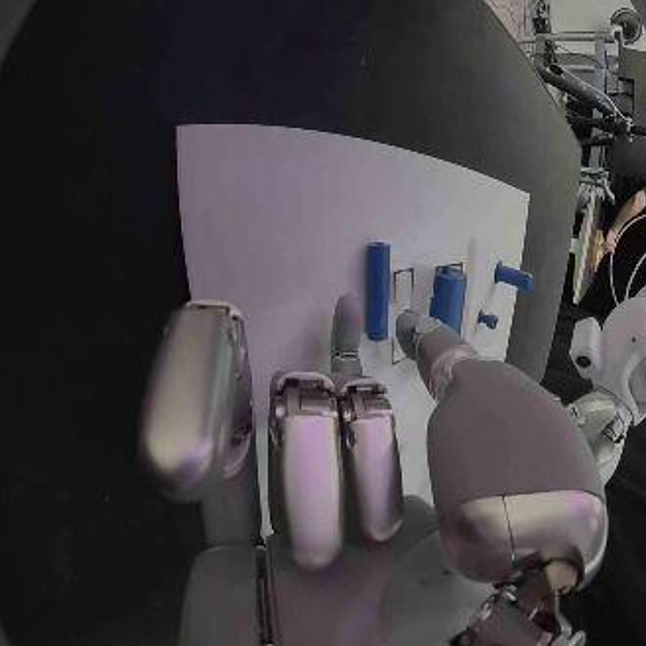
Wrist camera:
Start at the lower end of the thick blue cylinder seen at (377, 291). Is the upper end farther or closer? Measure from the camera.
closer
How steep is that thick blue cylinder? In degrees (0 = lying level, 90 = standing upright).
1 degree
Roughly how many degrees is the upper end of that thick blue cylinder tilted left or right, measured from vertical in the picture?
right by 1 degree
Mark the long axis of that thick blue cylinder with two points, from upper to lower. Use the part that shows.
(378, 243) and (376, 339)
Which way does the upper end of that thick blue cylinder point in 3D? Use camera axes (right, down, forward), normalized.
[-0.05, -0.95, -0.30]
